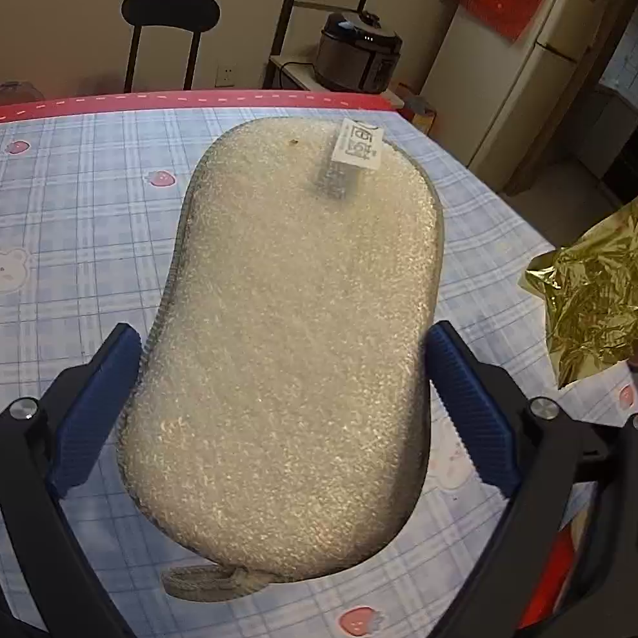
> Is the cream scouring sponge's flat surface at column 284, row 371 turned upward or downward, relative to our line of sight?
Up.
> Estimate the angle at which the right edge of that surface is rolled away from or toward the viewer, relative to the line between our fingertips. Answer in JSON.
{"direction": "away", "degrees": 3}
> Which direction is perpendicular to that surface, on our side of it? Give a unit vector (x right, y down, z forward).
(0.14, -0.32, -0.94)
